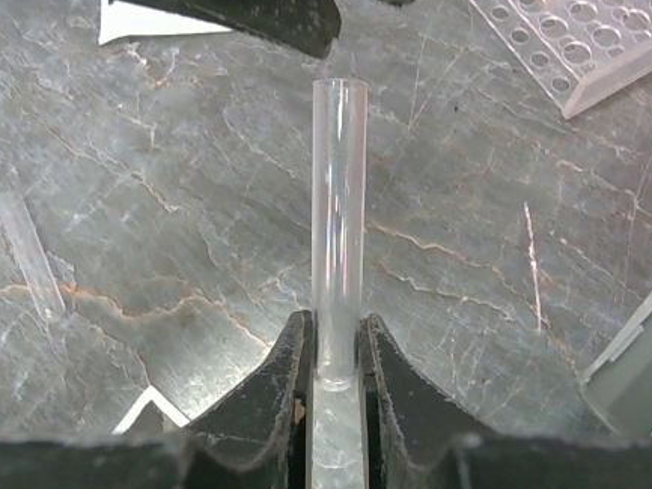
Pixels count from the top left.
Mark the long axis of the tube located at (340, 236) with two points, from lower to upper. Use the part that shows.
(334, 390) and (346, 80)
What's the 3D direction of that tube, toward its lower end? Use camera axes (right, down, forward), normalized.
(-0.04, 1.00, 0.01)
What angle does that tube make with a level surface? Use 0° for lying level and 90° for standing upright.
20 deg
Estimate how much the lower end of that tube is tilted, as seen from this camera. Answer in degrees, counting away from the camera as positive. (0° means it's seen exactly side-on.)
0
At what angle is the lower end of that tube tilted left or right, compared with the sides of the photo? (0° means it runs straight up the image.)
2 deg left
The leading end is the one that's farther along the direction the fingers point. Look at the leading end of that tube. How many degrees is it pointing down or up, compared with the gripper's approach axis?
41 deg up
